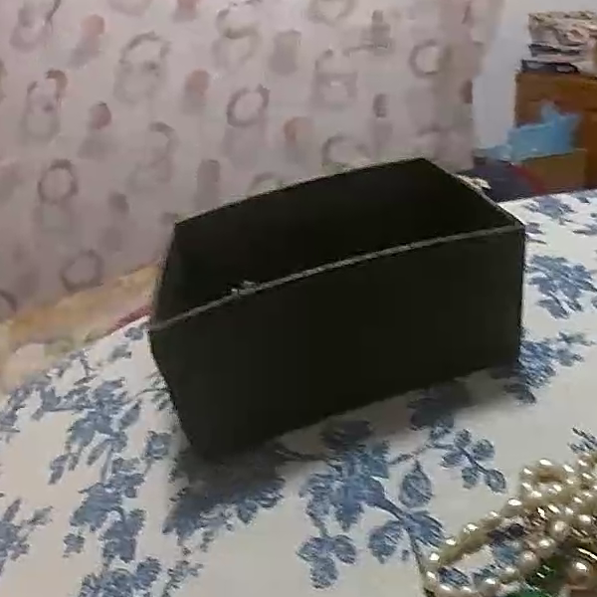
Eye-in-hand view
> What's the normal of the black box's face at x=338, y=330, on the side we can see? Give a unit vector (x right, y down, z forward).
[0.15, 0.41, -0.90]
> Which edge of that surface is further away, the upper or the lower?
The lower edge
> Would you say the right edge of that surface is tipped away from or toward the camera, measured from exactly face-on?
Away
